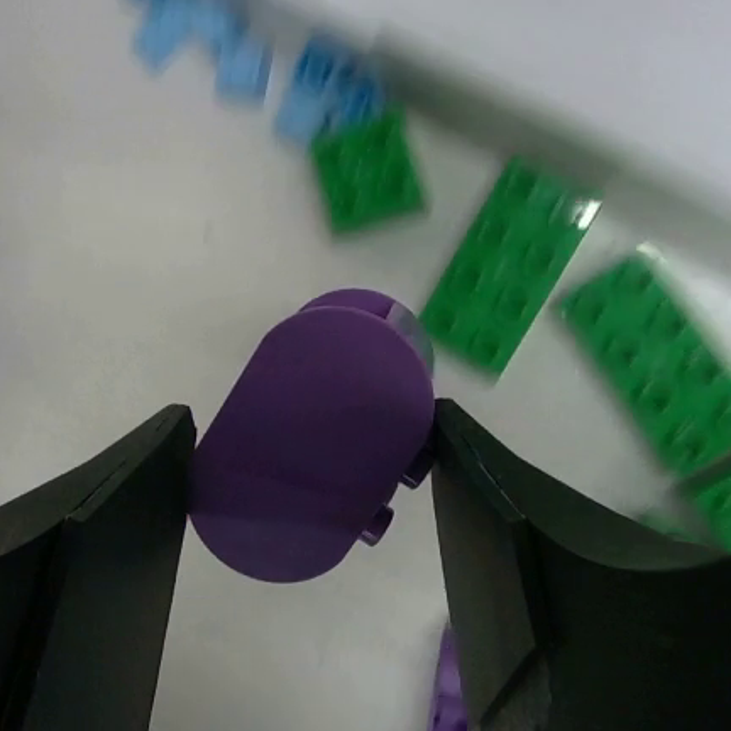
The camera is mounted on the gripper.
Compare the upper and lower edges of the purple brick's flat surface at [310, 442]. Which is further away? The lower edge
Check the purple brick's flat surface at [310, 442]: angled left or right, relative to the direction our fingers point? Left
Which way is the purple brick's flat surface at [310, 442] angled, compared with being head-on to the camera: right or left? Left
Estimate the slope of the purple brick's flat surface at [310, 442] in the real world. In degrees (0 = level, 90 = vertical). 7°
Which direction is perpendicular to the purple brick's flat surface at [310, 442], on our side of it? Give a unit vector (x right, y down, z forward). x=-0.17, y=0.17, z=-0.97
